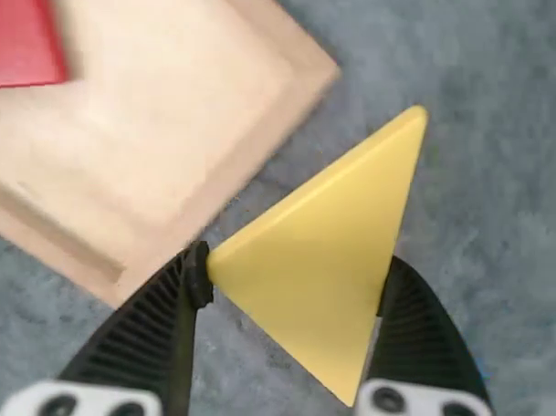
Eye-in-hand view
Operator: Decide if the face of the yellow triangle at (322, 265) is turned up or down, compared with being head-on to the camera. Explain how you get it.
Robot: Normal (right, down, forward): [0.04, 0.44, -0.90]
Result: Down
